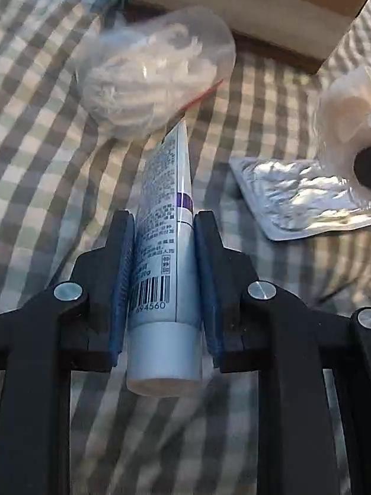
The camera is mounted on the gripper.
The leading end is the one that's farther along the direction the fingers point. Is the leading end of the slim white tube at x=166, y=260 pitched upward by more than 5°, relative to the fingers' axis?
Yes
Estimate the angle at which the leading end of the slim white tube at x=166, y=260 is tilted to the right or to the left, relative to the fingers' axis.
2° right
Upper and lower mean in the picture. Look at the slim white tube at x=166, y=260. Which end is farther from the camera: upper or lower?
Upper
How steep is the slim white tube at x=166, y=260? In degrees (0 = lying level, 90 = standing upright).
23°
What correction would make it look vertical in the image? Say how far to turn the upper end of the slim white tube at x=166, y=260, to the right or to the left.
Turn it 1° left
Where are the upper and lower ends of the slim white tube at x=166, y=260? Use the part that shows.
x=168, y=121 and x=163, y=397
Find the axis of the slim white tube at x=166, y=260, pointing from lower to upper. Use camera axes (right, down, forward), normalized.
x=-0.03, y=-0.76, z=0.65
